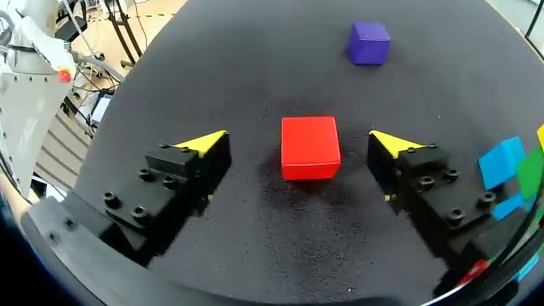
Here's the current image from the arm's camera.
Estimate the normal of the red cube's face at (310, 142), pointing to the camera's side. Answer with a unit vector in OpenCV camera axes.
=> (-0.08, -0.35, -0.93)
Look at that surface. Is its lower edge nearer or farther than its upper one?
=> nearer
